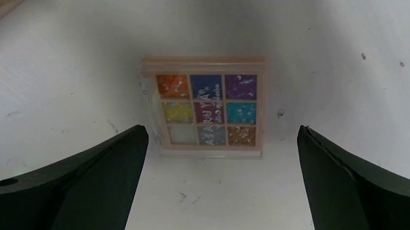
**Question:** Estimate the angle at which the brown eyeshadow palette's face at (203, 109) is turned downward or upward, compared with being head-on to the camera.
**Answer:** 42 deg down.

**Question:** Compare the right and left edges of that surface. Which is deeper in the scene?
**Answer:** Left.

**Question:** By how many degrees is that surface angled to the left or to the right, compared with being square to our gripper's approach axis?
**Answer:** 4 deg left.

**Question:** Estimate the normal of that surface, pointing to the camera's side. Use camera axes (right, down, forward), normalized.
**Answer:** [-0.15, 0.67, -0.72]

